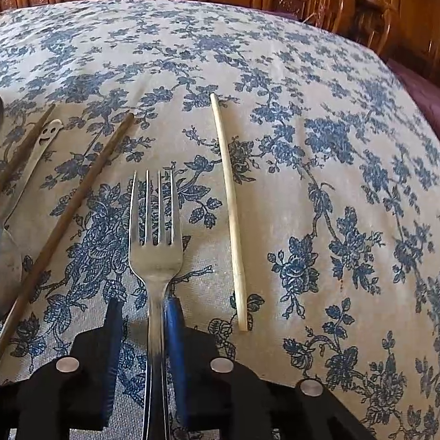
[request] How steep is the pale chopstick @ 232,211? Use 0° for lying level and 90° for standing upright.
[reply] 0 degrees
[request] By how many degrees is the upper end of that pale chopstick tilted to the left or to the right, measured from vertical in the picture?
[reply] 7 degrees to the left
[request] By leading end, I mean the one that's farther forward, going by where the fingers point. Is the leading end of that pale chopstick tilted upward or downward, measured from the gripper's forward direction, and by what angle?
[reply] 43 degrees upward
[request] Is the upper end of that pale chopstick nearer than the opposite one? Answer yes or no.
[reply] no
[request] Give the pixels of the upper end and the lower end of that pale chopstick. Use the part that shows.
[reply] 213,93 and 241,331
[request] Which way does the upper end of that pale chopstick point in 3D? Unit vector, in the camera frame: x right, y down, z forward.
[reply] [-0.06, -0.81, 0.59]
